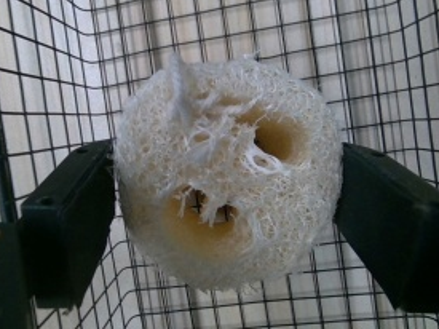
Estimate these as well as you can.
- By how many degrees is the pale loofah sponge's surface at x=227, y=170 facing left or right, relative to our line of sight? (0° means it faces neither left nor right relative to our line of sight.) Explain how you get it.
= Normal (right, down, forward): [0.11, 0.23, -0.97]
Result: right by 8°
